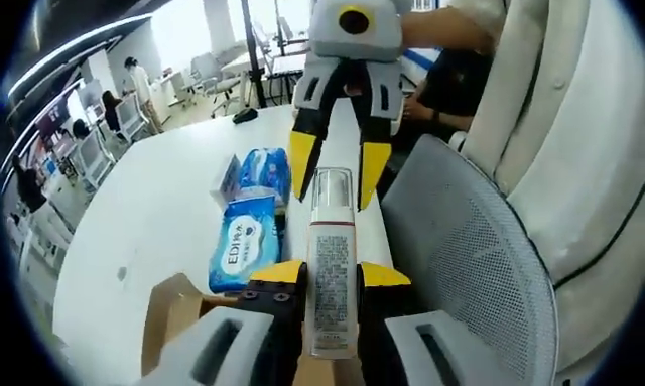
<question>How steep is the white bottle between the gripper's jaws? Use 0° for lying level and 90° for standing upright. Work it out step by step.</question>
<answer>Ends: upper <332, 168>; lower <331, 359>
Axis, lower to upper (right, down, forward): x=0.03, y=-0.85, z=0.53
Up: x=-0.13, y=-0.67, z=-0.73
Result: 10°</answer>
